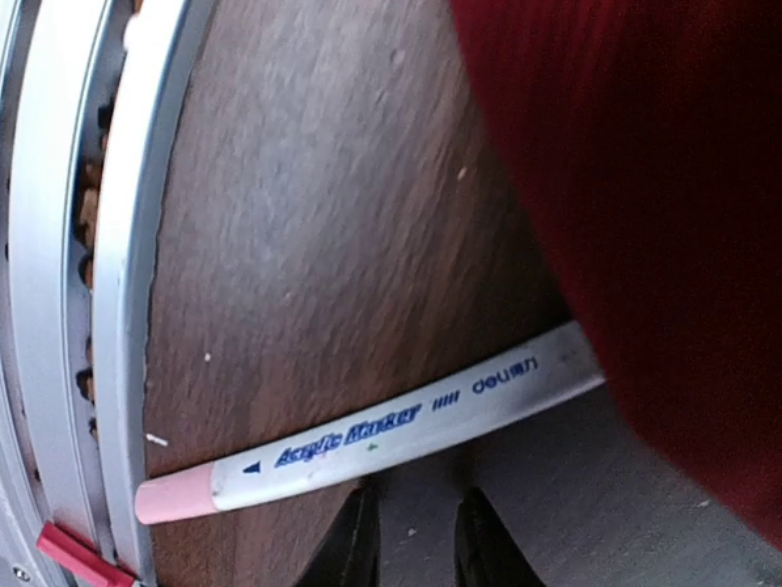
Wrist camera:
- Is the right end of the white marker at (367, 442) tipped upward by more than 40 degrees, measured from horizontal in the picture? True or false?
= false
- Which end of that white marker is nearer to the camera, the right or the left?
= right
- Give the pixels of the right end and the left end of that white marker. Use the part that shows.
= (591, 349) and (134, 508)
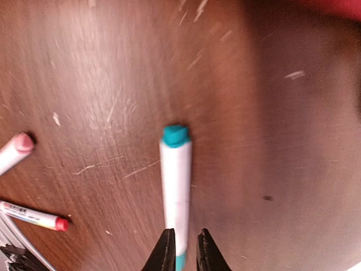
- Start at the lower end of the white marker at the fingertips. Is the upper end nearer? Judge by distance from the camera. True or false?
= true
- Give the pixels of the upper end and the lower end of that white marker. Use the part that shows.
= (173, 125) and (183, 270)
